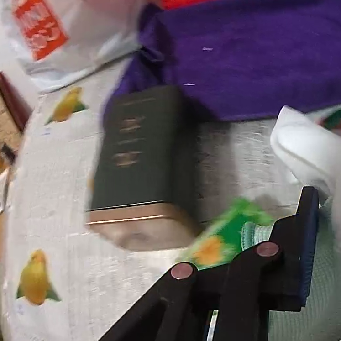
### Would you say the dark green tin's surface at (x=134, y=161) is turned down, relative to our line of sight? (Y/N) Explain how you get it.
Normal (right, down, forward): [-0.40, -0.49, -0.77]
Result: N

